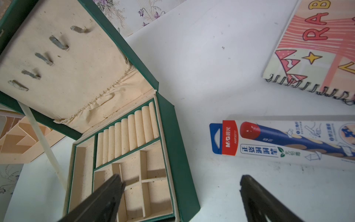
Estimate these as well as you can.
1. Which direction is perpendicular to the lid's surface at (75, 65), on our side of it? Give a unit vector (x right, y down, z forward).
x=0.07, y=0.68, z=-0.73
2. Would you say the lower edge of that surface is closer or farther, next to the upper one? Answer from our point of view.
Farther
